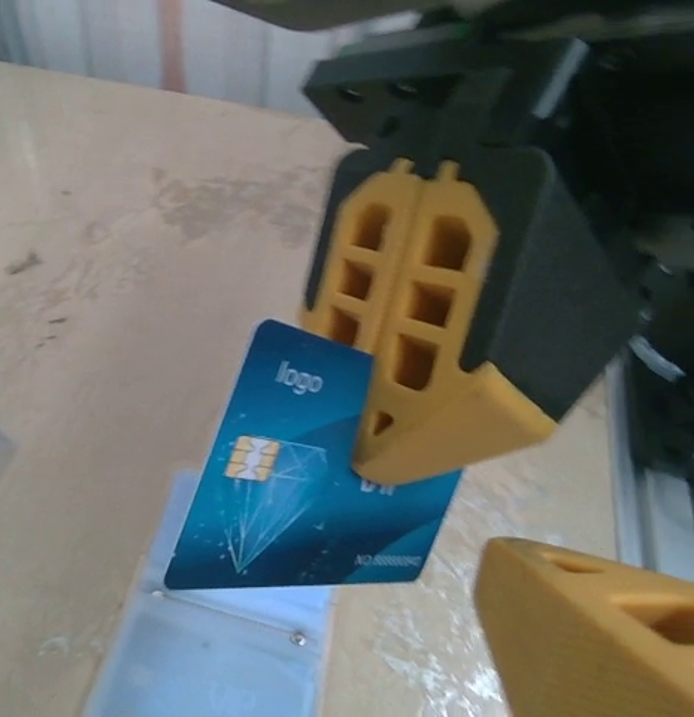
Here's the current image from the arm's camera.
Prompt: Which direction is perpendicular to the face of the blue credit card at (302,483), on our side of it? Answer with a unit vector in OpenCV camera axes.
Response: (0.67, 0.27, -0.69)

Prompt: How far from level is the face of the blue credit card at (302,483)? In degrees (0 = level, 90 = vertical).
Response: 63 degrees

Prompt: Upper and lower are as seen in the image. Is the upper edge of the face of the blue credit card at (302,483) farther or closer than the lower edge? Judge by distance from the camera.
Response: closer

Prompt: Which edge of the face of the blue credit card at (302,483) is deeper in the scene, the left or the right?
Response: the right edge

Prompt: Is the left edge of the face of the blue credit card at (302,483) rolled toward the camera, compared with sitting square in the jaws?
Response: yes

